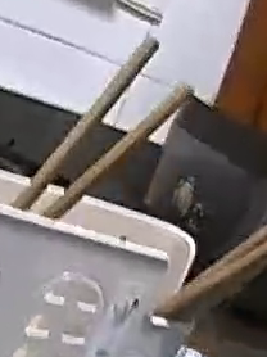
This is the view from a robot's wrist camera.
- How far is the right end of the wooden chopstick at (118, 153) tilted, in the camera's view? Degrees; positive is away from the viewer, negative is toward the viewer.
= 3
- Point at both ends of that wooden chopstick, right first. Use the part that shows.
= (190, 88) and (45, 217)
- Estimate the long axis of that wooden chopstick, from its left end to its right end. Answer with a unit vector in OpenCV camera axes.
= (0.76, -0.65, 0.04)
